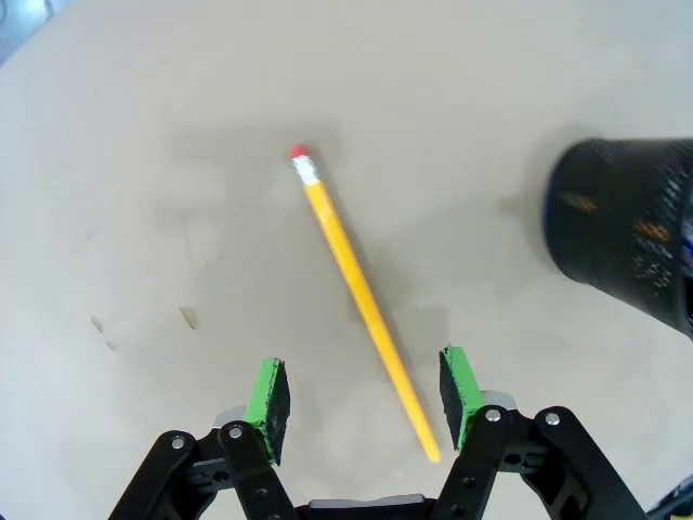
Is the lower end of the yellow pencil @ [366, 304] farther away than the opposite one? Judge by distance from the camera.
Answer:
yep
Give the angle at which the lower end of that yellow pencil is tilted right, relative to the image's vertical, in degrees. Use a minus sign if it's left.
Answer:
24
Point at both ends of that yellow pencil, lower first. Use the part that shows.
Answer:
[437, 462] and [296, 146]
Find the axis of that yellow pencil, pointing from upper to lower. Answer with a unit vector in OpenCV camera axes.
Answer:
[0.40, 0.89, 0.21]
